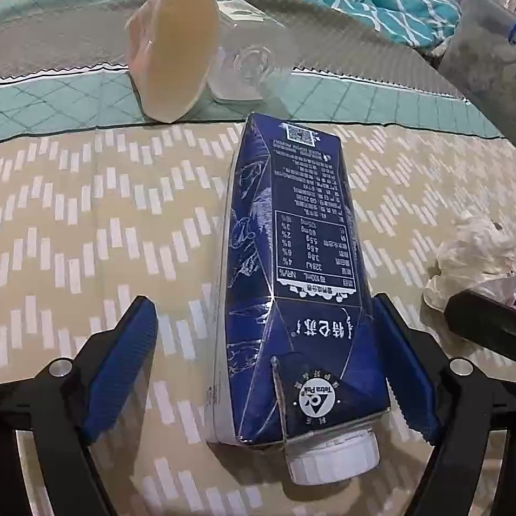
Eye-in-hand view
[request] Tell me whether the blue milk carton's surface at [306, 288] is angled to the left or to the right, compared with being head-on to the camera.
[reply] right
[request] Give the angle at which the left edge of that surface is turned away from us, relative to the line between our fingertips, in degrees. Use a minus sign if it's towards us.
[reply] -17
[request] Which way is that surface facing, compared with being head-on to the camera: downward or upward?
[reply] up
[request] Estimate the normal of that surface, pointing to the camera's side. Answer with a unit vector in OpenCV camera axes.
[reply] [0.30, -0.50, -0.81]
